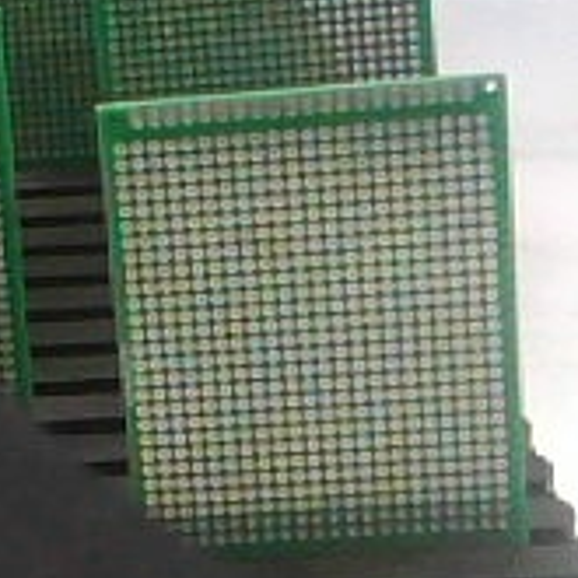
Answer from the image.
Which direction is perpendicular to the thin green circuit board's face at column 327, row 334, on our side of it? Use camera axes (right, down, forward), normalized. x=0.22, y=0.43, z=-0.87
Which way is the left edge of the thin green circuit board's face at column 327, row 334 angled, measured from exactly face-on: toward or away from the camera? toward the camera
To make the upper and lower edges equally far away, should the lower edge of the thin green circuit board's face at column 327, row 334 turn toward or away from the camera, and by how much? turn it 28° toward the camera
